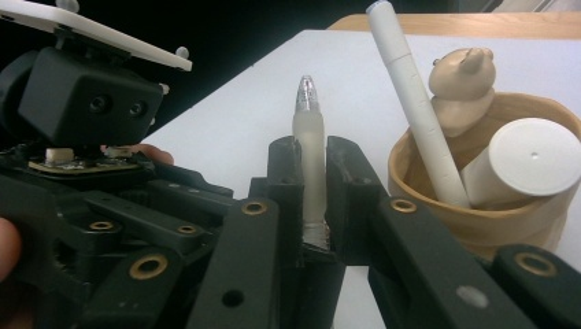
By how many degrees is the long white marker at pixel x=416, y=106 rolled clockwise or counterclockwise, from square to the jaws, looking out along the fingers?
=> 23° counterclockwise
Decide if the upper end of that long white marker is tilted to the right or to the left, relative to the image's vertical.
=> to the left
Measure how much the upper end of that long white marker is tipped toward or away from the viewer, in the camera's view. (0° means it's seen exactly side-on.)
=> 1° toward the viewer
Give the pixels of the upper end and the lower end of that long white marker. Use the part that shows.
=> x=375, y=1 and x=457, y=210
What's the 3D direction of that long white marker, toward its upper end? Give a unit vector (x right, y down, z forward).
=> (-0.37, -0.93, -0.03)
